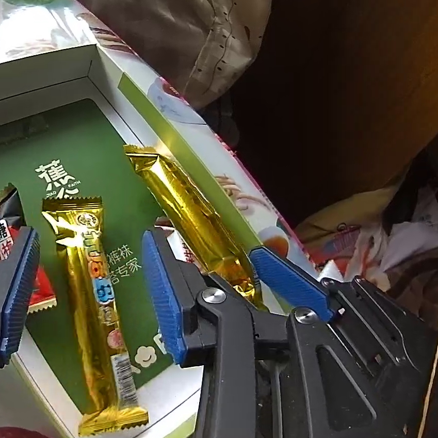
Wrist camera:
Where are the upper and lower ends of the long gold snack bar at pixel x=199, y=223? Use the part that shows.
x=130, y=140 and x=264, y=306
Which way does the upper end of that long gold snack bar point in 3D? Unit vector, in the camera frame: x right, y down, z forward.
[-0.64, -0.75, 0.14]
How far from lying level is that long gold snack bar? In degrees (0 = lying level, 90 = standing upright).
7 deg.
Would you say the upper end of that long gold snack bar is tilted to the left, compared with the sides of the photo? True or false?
True.
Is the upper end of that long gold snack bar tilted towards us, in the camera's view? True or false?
False.
